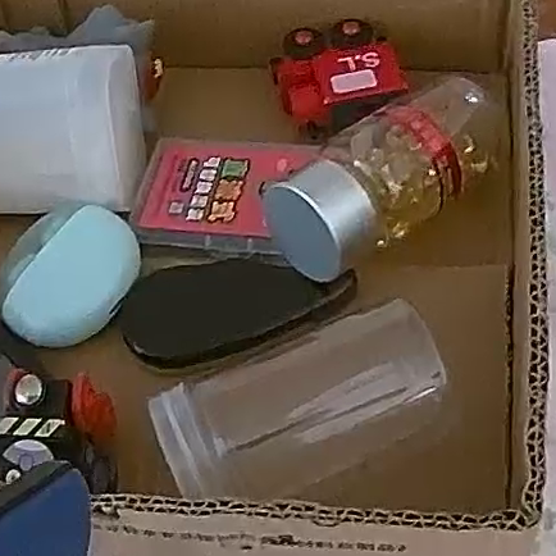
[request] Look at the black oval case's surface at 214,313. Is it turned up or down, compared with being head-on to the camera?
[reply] Up.
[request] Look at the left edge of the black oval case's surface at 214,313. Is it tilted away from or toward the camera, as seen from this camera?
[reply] Away.
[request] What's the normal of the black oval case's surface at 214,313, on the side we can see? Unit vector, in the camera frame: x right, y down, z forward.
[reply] (-0.10, -0.52, -0.85)
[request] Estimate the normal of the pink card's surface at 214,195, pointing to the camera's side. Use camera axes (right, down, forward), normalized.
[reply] (-0.07, -0.57, -0.82)
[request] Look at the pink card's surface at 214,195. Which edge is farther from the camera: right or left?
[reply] The left edge.
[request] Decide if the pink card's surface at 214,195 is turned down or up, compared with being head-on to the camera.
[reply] Up.
